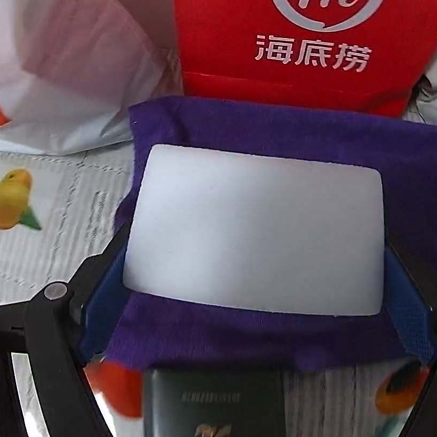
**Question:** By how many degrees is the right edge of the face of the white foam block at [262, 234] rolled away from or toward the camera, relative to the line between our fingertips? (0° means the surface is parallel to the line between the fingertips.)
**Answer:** away by 3 degrees

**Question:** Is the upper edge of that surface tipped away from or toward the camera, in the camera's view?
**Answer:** away

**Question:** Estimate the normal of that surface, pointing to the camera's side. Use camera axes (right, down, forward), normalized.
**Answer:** [-0.03, -0.20, -0.98]

